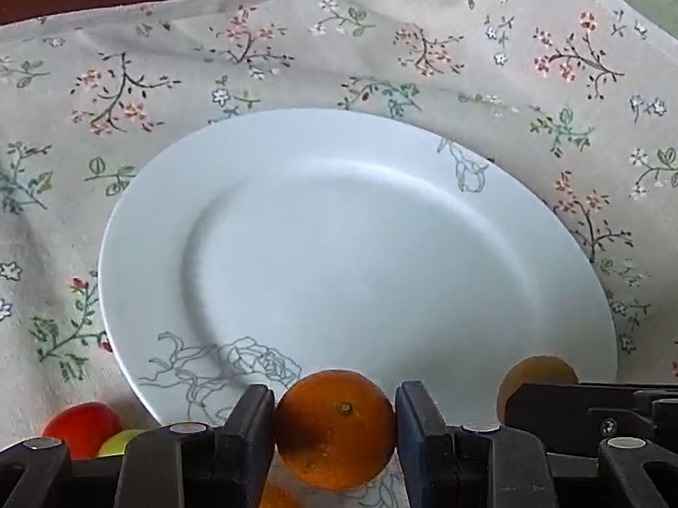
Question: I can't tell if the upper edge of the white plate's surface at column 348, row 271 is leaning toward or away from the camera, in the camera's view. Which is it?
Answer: Away from the camera.

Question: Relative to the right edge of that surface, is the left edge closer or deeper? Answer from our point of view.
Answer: Closer.

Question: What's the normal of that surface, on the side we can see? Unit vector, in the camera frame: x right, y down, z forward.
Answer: [0.23, -0.66, -0.72]

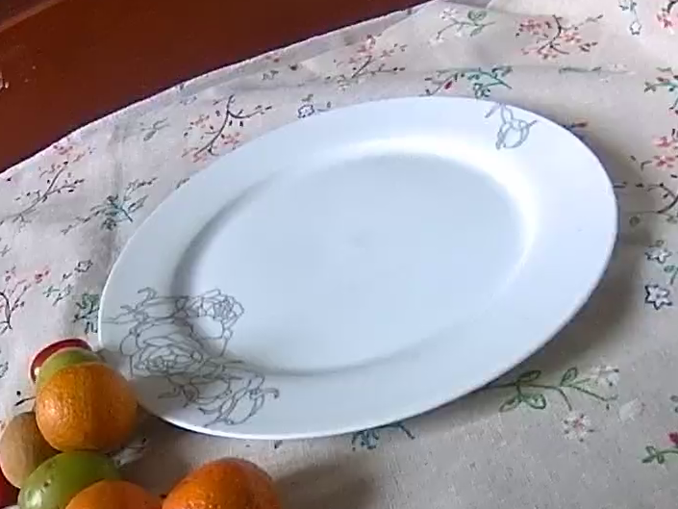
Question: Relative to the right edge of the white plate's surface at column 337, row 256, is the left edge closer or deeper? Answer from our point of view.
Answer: Deeper.

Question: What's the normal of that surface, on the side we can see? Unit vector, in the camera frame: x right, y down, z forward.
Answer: [-0.26, -0.77, -0.58]

